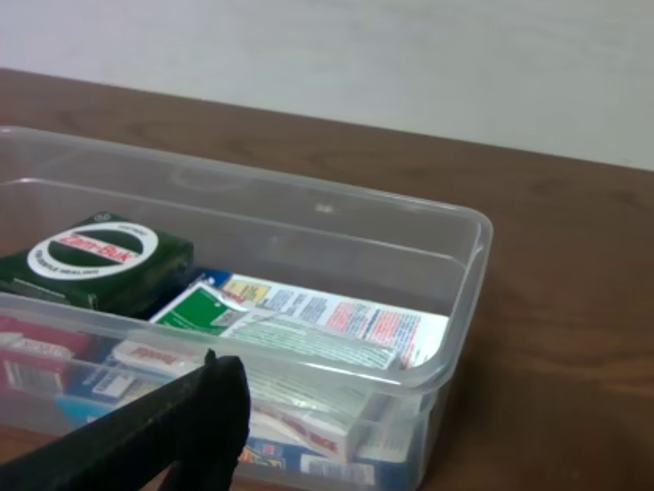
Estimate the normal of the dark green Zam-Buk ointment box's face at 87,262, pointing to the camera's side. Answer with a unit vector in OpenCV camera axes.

(0.00, -0.82, -0.57)

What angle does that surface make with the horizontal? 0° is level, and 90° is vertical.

4 degrees

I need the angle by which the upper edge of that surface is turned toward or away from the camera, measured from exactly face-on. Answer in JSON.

{"direction": "away", "degrees": 55}

